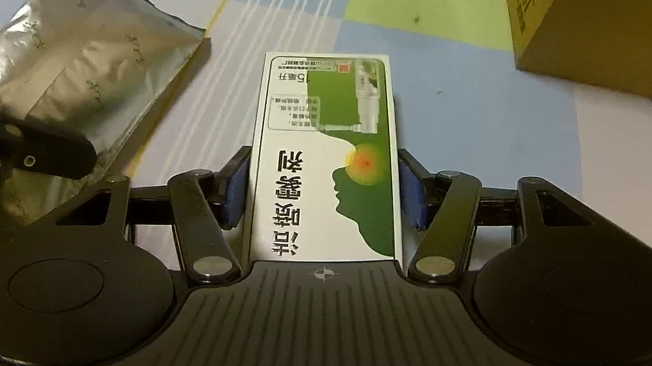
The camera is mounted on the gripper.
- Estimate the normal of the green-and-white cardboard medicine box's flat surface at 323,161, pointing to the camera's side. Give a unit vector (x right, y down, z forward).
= [0.01, -0.35, -0.94]
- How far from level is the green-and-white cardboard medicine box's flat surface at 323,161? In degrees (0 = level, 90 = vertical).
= 3 degrees
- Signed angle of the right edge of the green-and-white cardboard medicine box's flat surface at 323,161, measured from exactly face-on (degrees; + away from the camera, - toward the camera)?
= 1
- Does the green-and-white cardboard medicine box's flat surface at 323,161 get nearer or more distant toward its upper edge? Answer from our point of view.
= More distant
